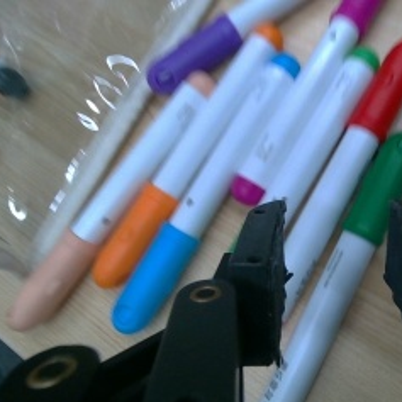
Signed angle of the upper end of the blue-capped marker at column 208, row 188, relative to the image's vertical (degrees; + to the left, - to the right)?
-30
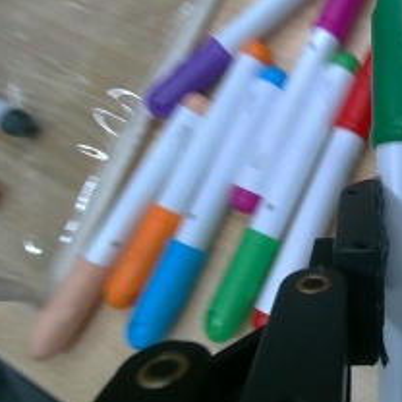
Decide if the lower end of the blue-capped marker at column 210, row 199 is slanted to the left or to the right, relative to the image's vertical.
To the left.
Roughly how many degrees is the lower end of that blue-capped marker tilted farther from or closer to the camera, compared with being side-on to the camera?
1° farther from the camera.
